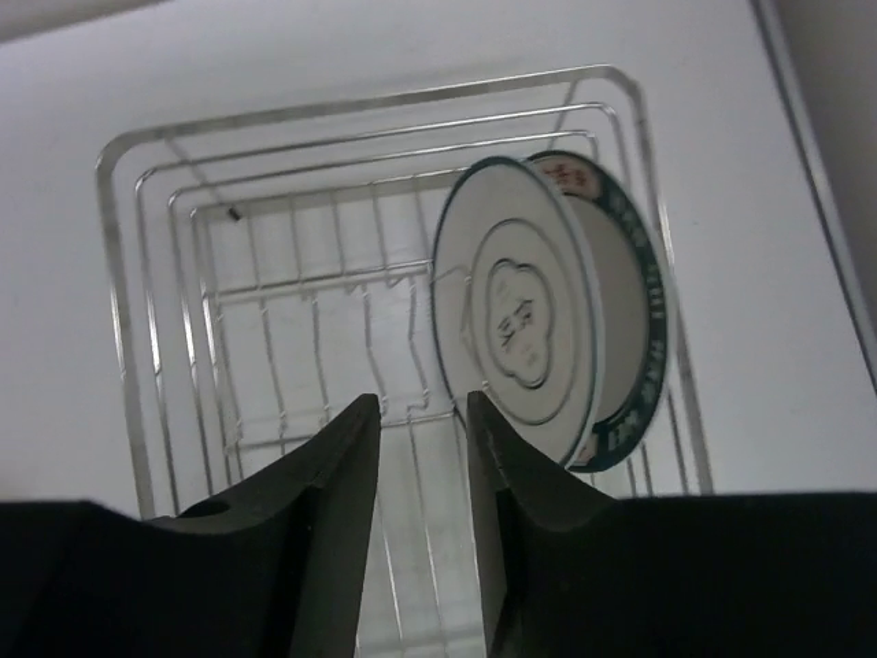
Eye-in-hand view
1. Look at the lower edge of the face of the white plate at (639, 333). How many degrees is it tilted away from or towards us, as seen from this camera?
7 degrees away
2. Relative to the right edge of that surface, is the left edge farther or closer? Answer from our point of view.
farther
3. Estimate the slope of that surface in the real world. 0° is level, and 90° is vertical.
70 degrees
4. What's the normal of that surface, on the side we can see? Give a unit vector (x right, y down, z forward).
(-0.92, 0.08, -0.38)
